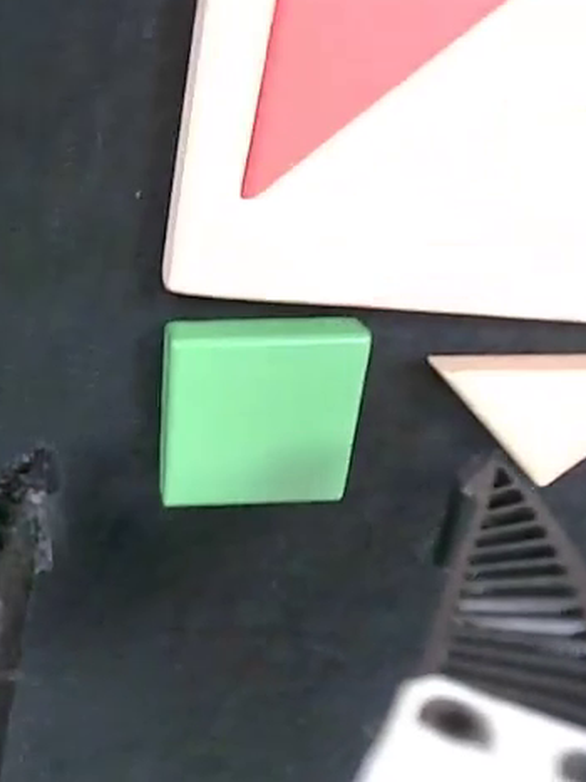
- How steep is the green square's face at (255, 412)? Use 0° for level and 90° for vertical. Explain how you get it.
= Normal (right, down, forward): [0.27, 0.49, -0.83]
Up: [0.27, 0.47, -0.84]
Result: 1°.
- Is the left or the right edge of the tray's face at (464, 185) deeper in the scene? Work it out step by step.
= Normal (right, down, forward): [0.29, 0.44, -0.85]
Result: Right.
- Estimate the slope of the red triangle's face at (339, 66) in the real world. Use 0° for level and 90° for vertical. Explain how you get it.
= Normal (right, down, forward): [0.29, 0.50, -0.82]
Up: [0.27, 0.47, -0.84]
Result: 2°.
